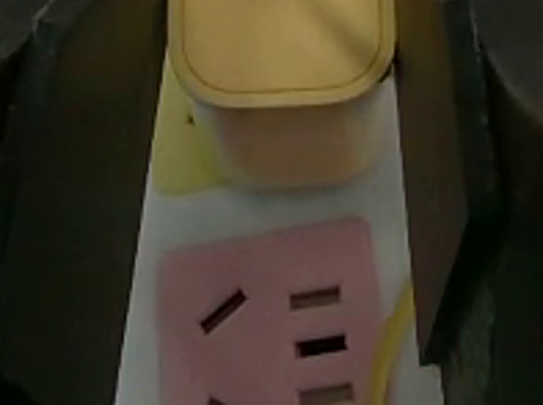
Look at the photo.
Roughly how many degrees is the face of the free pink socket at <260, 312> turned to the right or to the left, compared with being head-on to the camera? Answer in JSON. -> {"direction": "left", "degrees": 8}
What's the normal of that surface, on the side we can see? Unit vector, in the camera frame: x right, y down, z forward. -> (-0.13, -0.13, -0.98)
